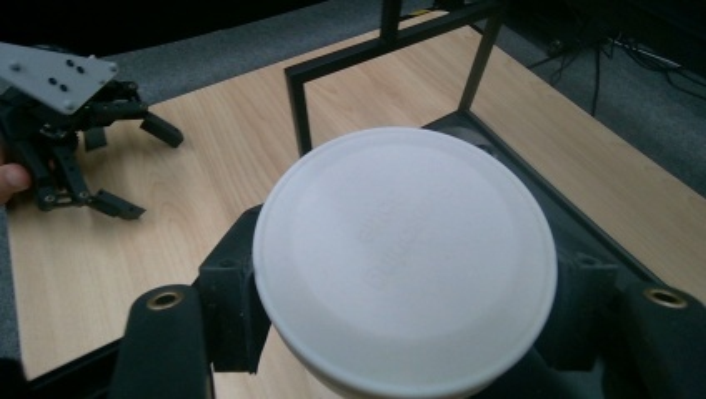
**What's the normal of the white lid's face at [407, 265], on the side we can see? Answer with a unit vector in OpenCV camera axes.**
x=-0.01, y=-0.54, z=-0.84

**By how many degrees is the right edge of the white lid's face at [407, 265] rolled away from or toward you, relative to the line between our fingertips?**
1° toward me

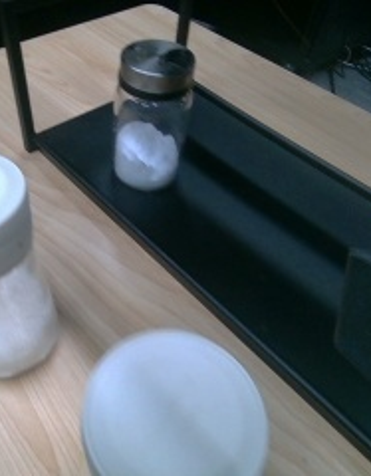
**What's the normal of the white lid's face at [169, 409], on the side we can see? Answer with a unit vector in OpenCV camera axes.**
x=0.10, y=-0.68, z=-0.72

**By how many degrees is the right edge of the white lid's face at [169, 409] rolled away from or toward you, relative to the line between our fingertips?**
2° toward me

